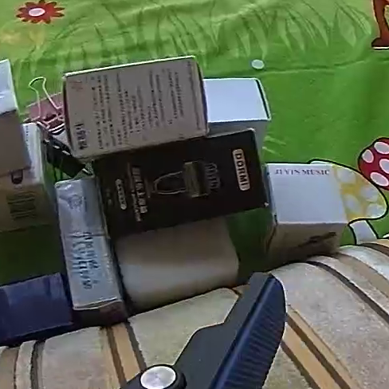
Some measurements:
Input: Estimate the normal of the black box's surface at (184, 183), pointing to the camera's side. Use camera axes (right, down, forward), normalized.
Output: [-0.03, 0.04, -1.00]
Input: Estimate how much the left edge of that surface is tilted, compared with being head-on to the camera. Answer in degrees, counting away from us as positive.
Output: 3
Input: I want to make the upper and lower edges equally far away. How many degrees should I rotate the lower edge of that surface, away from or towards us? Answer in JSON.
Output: {"turn": "towards", "degrees": 1}
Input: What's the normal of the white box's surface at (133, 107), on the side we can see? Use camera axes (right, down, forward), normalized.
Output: [0.13, 0.00, -0.99]
